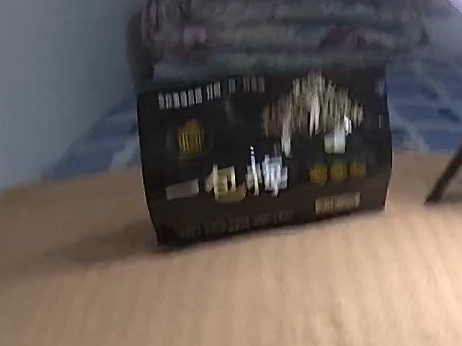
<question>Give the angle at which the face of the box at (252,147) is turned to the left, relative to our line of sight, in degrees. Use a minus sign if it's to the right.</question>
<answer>-9</answer>
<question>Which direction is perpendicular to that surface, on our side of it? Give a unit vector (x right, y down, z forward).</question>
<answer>x=0.11, y=0.03, z=-0.99</answer>
